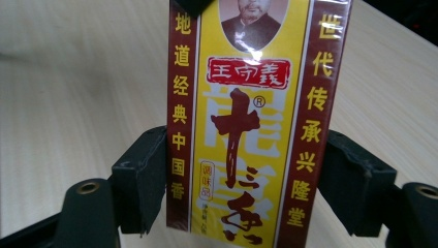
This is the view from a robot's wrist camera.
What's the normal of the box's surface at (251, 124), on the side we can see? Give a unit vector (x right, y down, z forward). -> x=-0.23, y=0.21, z=-0.95
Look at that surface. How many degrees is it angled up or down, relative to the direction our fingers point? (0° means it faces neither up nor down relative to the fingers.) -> up by 5°
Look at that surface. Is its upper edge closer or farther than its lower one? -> closer
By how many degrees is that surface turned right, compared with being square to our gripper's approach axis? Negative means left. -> -14
